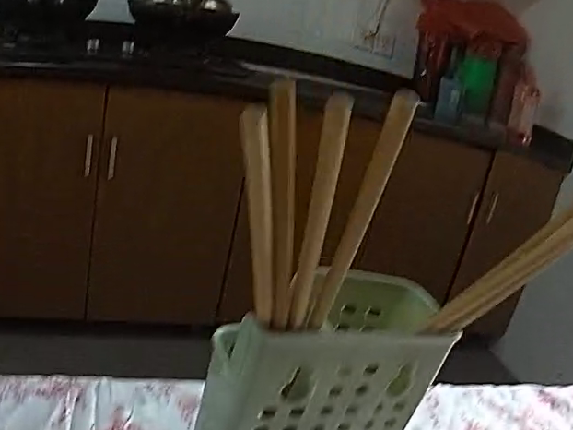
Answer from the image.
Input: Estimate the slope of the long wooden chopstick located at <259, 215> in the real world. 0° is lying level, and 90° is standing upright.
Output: 58 deg
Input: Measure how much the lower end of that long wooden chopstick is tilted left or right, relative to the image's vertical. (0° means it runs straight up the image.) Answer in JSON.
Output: {"direction": "right", "degrees": 3}
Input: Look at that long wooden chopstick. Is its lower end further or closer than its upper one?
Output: further
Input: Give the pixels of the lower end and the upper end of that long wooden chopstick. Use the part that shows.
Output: <264, 326> and <252, 105>
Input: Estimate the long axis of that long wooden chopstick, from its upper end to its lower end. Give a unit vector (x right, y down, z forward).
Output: x=-0.01, y=0.68, z=0.73
